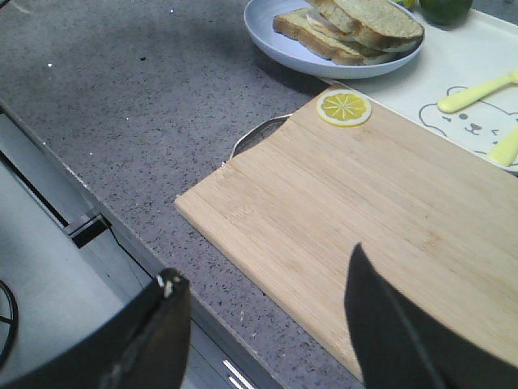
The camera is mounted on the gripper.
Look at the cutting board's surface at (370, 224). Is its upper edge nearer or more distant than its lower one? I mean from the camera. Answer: more distant
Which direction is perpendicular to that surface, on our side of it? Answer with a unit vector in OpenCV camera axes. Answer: (-0.01, -0.61, -0.79)
